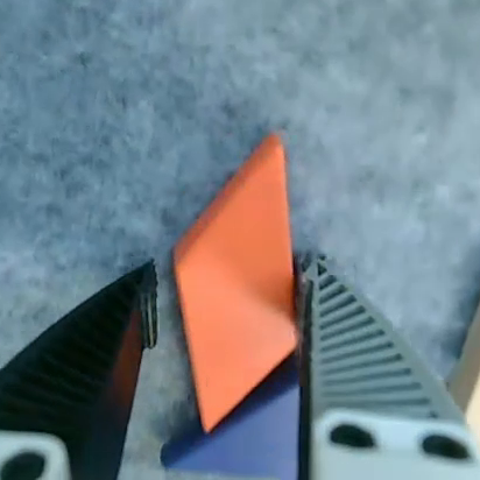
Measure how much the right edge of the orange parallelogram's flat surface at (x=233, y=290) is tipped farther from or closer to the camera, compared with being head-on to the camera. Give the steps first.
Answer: Normal (right, down, forward): x=0.08, y=0.43, z=-0.90
Result: 4 deg farther from the camera.
